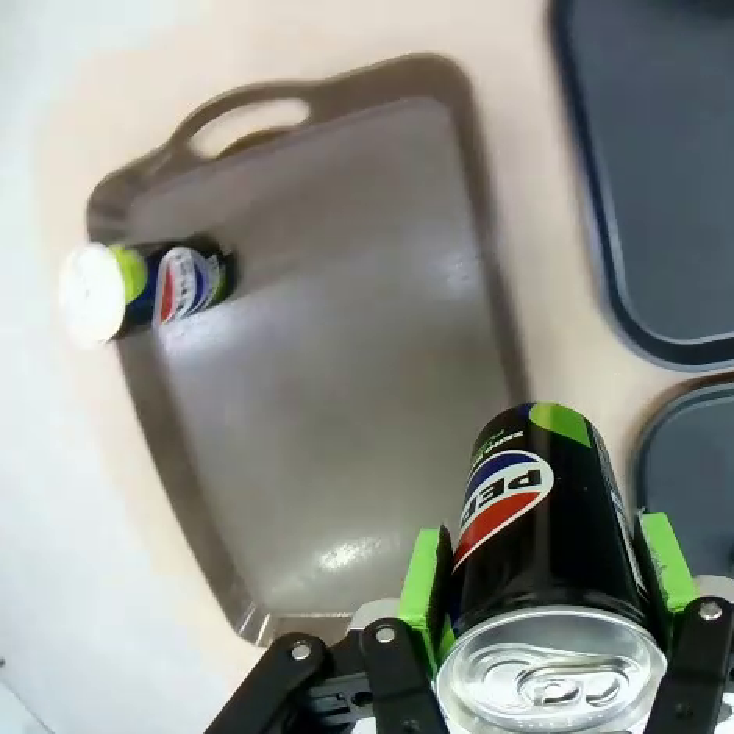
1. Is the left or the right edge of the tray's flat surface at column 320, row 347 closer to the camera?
the right edge
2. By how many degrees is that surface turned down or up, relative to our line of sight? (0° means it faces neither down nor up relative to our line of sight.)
16 degrees down
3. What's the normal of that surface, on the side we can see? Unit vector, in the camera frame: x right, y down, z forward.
x=-0.30, y=0.29, z=-0.91
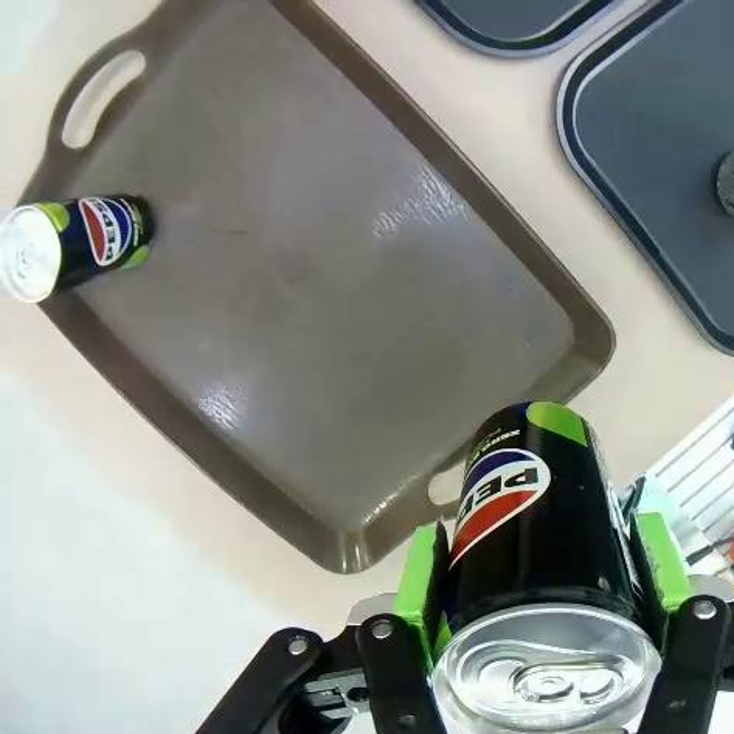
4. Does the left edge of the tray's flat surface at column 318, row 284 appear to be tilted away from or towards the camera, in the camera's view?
away from the camera
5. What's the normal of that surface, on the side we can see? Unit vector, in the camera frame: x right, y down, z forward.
x=-0.09, y=0.34, z=-0.94
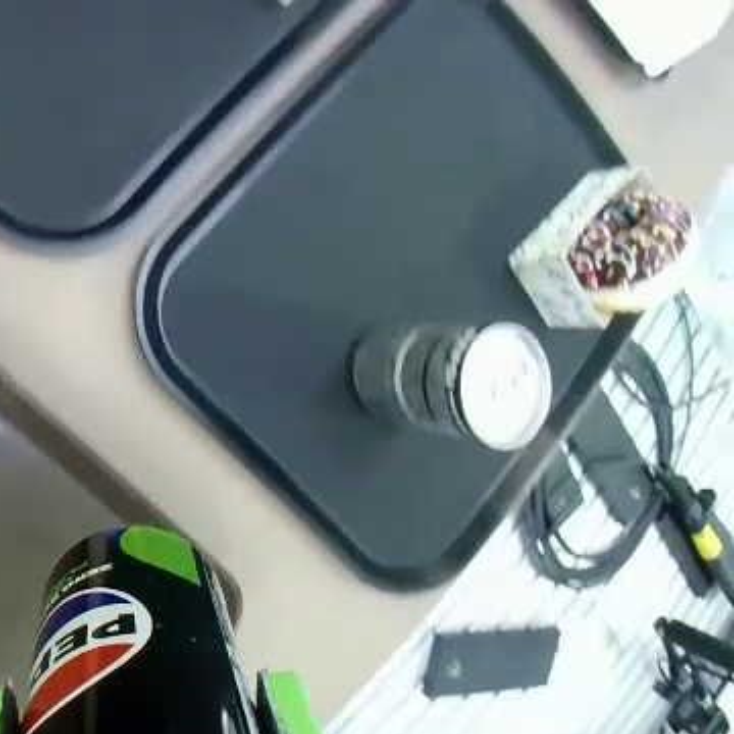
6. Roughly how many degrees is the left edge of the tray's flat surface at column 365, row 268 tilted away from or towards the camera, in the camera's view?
27 degrees towards the camera
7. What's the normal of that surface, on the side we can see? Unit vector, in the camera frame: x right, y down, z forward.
x=0.45, y=0.04, z=-0.89
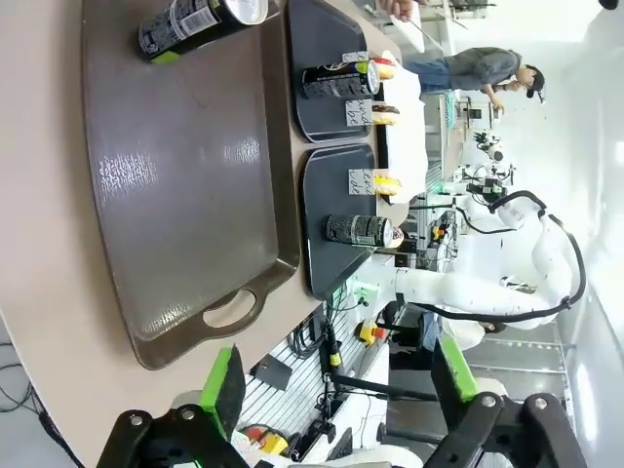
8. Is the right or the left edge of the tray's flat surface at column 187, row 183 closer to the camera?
the left edge
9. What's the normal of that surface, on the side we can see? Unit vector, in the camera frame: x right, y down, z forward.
x=0.87, y=0.07, z=-0.48
